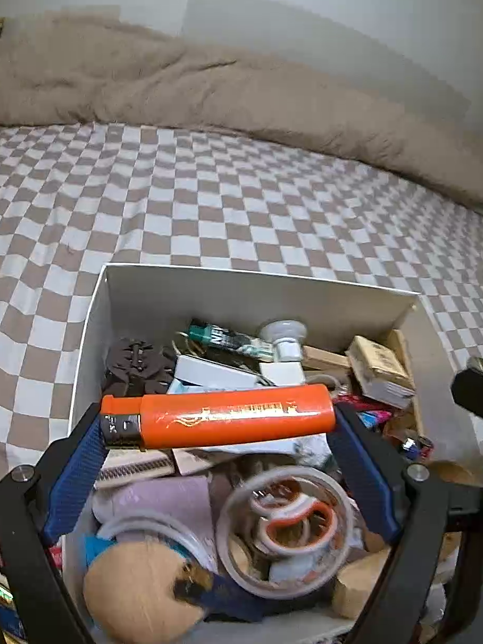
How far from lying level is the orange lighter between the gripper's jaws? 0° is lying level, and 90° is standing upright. 8 degrees
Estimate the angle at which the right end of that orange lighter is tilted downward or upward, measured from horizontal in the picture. upward by 4 degrees
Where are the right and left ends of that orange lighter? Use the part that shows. (x=334, y=407) and (x=101, y=424)
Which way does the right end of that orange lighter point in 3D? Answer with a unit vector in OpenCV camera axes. x=0.98, y=-0.05, z=0.17
